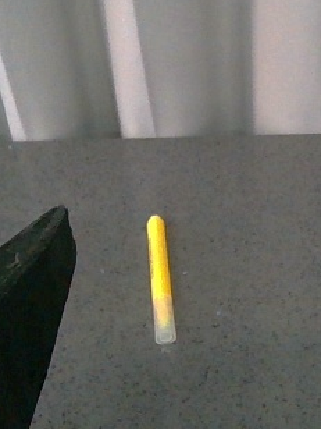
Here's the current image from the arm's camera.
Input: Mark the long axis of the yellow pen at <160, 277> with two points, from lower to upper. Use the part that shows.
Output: <165, 343> and <155, 215>
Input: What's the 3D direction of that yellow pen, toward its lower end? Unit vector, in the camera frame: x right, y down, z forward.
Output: (0.07, 0.69, -0.72)
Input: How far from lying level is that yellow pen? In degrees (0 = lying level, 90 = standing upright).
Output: 5 degrees.
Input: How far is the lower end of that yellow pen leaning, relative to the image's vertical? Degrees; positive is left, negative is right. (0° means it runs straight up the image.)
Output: -5
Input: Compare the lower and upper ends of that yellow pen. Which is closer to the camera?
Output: The lower end.
